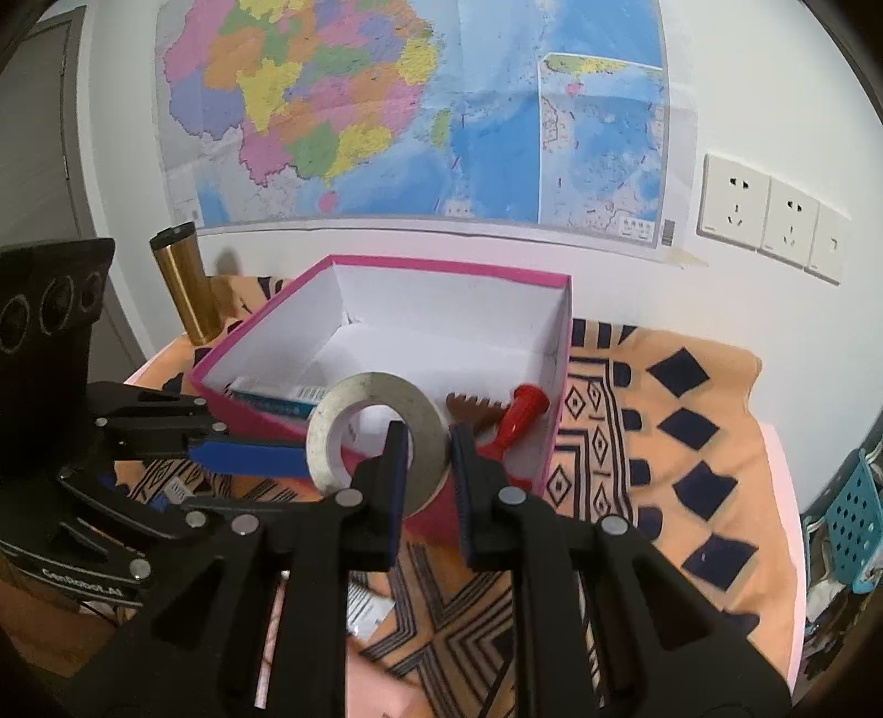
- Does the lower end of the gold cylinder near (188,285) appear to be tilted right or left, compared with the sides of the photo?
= Right
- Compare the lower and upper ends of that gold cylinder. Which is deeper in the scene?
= The lower end
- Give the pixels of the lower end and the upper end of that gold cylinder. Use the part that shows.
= (208,343) and (173,226)
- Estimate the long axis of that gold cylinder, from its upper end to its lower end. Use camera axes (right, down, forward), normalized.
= (-0.05, 0.78, 0.62)
